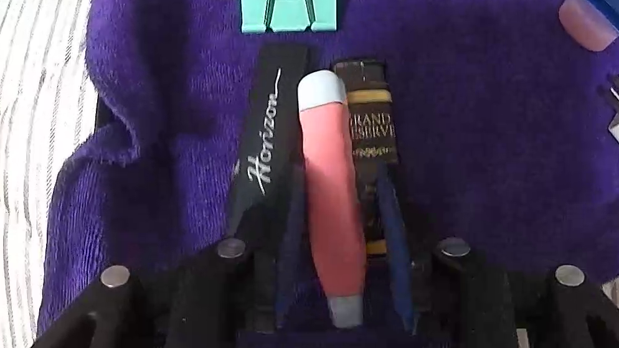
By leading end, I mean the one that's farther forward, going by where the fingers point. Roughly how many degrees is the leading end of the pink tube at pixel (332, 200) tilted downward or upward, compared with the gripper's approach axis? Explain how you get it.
Ends: upper (317, 71); lower (349, 327)
Axis, lower to upper (right, down, forward): (-0.10, -0.98, 0.16)
Fingers: (0.06, -0.50, 0.87)
Result: Up by 51°.
